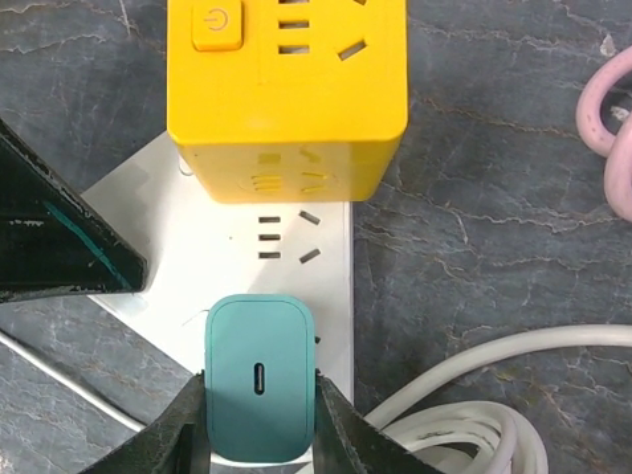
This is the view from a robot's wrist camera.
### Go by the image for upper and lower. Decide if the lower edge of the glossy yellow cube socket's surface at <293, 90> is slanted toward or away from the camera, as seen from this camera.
toward

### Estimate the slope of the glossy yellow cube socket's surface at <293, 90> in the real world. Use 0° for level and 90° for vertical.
15°

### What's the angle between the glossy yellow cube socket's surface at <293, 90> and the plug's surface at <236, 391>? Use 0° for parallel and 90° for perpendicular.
3°

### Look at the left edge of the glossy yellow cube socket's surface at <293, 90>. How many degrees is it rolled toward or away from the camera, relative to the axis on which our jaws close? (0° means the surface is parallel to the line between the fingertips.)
away by 3°

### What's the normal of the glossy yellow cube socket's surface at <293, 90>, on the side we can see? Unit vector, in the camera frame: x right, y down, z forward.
x=0.03, y=-0.16, z=-0.99

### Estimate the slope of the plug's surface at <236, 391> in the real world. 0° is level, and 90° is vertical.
16°

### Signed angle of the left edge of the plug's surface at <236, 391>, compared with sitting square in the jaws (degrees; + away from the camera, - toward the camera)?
2

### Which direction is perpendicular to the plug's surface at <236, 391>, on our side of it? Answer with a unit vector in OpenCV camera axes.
x=0.05, y=-0.12, z=-0.99

